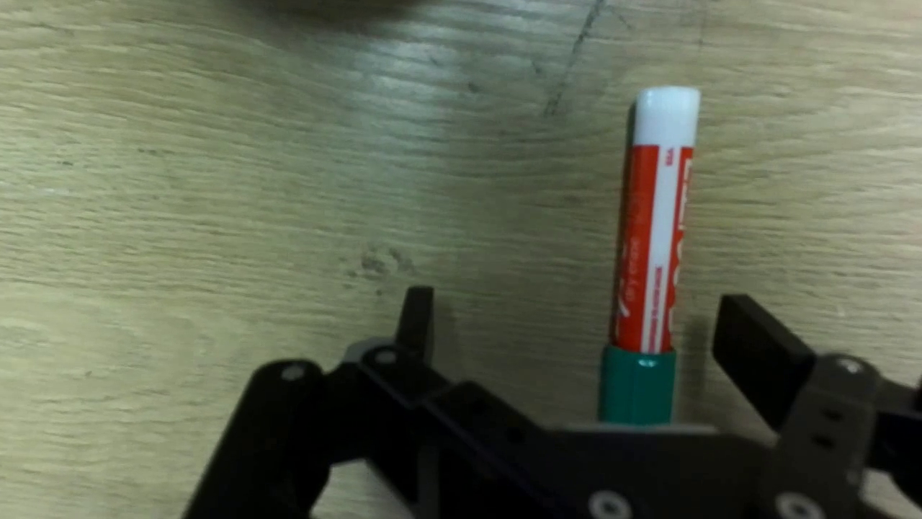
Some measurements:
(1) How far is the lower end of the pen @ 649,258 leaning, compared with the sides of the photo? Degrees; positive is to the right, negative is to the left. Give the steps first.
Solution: Ends: lower 634,427; upper 663,86
Result: -5
